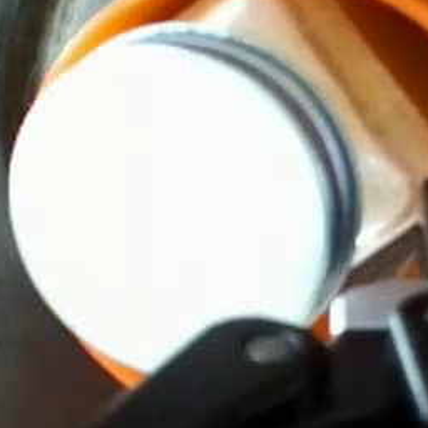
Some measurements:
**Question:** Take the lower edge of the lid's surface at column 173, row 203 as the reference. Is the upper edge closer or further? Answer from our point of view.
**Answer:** closer

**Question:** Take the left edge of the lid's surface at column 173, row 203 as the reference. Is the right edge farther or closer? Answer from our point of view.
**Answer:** closer

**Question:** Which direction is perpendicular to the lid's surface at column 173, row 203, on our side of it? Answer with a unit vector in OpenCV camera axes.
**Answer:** (-0.29, 0.29, -0.91)

